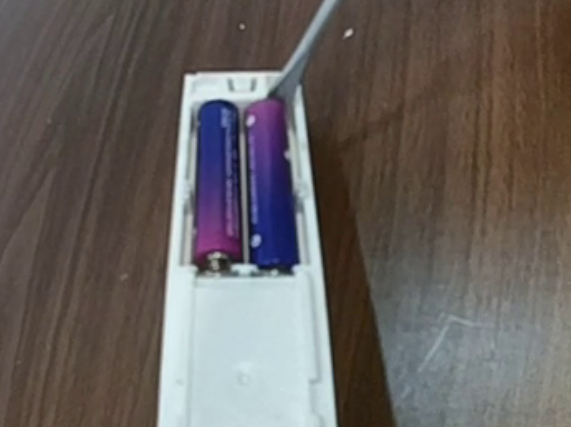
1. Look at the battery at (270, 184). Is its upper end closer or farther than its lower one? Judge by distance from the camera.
farther
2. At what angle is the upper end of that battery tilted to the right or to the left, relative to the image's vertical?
to the left by 3 degrees
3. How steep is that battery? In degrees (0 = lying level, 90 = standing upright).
5 degrees
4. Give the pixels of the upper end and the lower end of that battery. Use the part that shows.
(266, 98) and (274, 271)
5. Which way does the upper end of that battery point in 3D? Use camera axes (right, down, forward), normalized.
x=-0.05, y=-0.83, z=0.55
